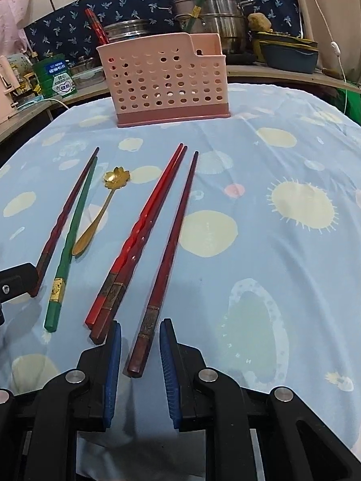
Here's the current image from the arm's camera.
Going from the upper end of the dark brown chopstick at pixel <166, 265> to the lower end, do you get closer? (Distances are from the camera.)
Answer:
yes
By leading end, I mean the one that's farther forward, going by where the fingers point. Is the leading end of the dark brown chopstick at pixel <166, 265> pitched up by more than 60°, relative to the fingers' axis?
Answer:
no
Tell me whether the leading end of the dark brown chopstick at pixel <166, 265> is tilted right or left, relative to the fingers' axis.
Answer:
right
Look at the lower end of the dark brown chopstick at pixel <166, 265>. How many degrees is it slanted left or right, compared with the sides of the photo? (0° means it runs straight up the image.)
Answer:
left by 16°
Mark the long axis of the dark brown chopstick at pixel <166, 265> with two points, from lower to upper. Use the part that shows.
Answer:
<132, 378> and <196, 151>
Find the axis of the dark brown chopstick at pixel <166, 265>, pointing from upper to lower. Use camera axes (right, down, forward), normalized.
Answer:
(-0.18, 0.70, -0.69)
